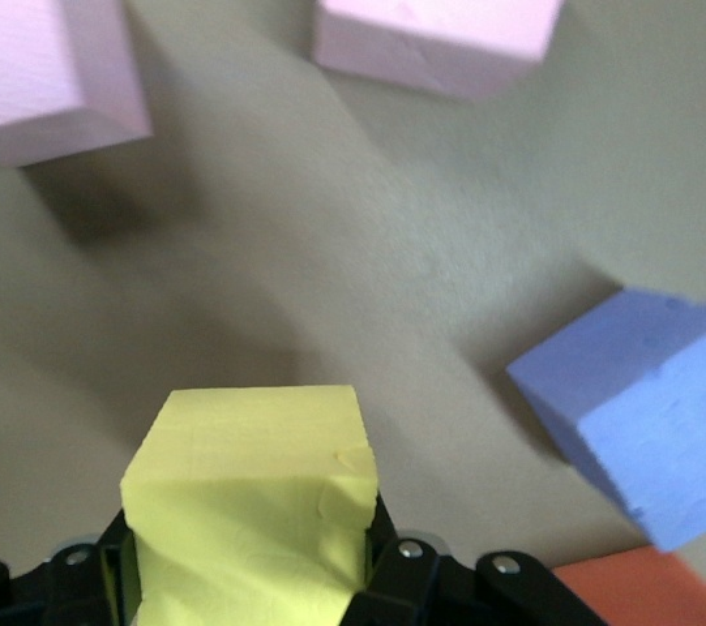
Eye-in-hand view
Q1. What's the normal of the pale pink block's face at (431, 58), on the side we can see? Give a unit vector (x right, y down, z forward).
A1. [-0.24, 0.96, 0.16]

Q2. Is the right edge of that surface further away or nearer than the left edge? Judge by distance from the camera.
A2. Nearer

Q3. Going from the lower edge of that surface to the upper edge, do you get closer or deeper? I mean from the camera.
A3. Closer

